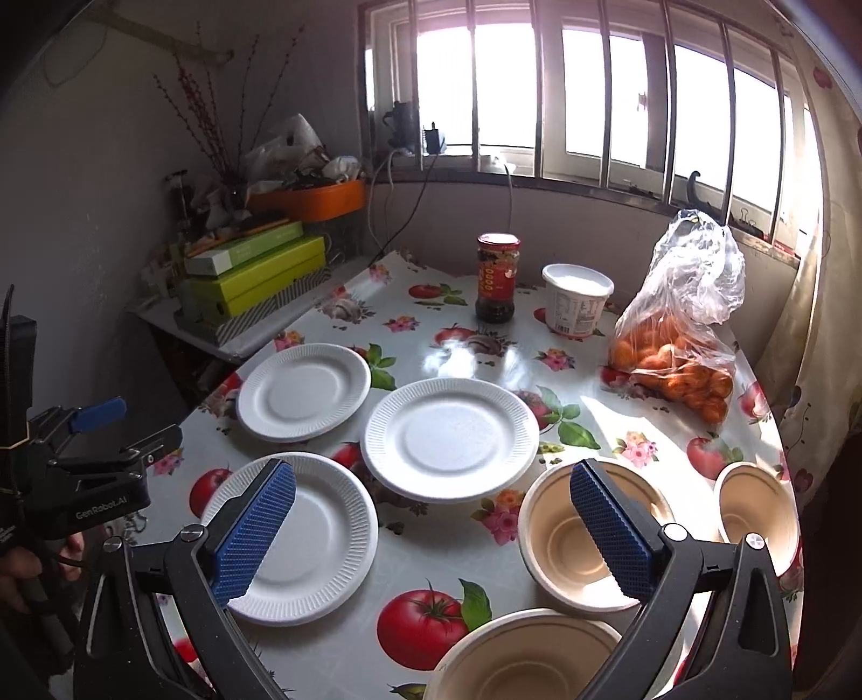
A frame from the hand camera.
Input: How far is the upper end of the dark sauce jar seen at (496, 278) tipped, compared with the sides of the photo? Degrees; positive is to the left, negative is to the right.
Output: -4
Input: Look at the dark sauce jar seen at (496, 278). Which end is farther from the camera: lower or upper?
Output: The lower end.
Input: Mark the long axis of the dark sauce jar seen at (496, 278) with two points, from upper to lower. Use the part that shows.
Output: (499, 232) and (493, 323)
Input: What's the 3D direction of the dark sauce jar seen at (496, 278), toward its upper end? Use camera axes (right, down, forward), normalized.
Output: [-0.02, -0.84, -0.55]
